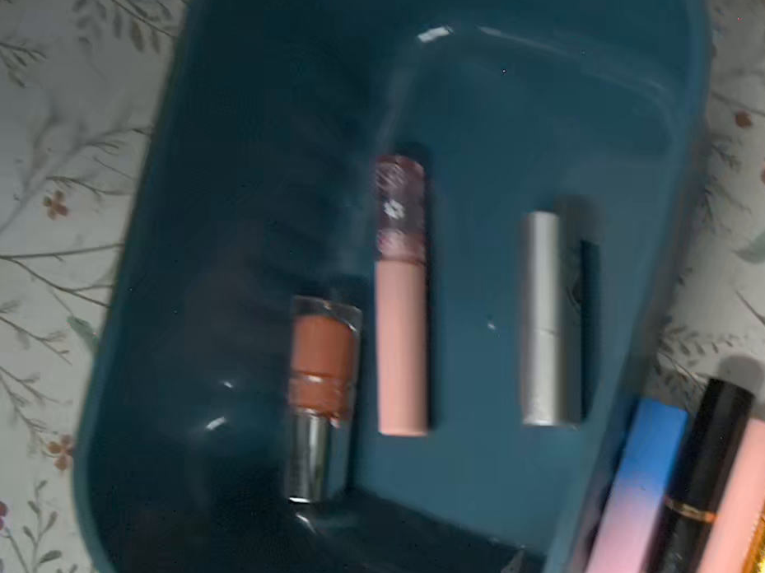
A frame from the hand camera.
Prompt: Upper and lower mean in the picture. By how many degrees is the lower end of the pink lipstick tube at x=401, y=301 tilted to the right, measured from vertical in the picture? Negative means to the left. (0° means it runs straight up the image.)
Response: 0

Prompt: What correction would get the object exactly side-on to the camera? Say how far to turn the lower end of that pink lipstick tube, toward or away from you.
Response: Turn it away from me by 14°.

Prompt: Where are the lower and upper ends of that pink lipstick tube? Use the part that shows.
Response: x=403, y=435 and x=400, y=155

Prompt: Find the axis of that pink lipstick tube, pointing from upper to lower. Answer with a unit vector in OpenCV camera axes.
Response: (-0.07, 0.97, -0.24)

